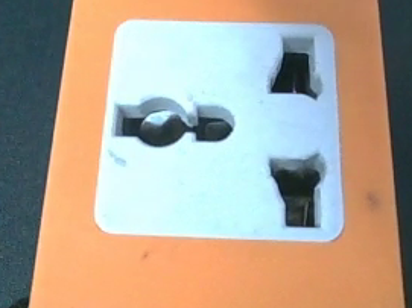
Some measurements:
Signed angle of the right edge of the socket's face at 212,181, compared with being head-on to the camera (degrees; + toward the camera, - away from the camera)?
1

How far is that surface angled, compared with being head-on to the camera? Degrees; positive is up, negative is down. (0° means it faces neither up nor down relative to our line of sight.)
14

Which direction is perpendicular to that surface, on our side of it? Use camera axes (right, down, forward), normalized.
[-0.02, -0.29, -0.96]

